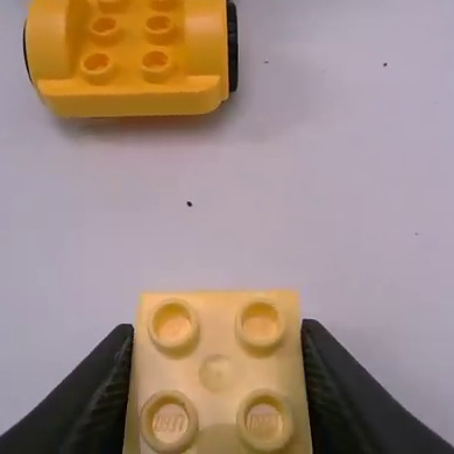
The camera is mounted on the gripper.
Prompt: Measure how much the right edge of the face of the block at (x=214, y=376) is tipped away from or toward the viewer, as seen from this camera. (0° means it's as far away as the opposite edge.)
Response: 0 degrees

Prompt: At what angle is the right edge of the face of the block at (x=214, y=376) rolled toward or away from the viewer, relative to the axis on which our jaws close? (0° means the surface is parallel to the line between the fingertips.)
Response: 1 degree away from the viewer

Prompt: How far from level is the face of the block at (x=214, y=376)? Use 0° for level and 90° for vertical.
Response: 3 degrees

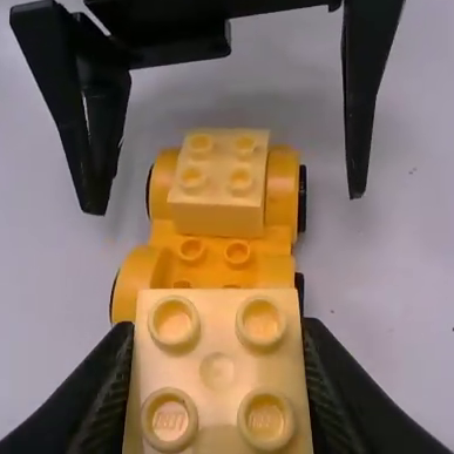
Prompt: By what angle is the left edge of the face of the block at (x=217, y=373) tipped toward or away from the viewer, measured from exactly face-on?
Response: 2 degrees away from the viewer

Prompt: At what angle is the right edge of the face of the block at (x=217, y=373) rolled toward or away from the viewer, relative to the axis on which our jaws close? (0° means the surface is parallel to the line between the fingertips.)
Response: 1 degree toward the viewer

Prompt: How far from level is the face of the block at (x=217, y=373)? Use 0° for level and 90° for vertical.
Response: 6 degrees

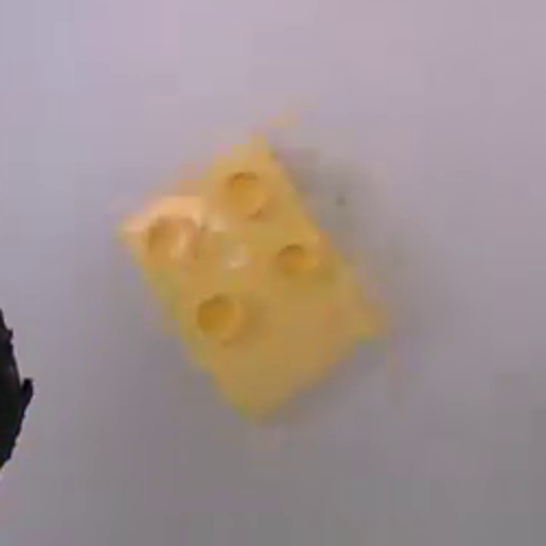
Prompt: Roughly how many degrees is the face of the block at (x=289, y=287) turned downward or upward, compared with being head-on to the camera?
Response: 13 degrees downward

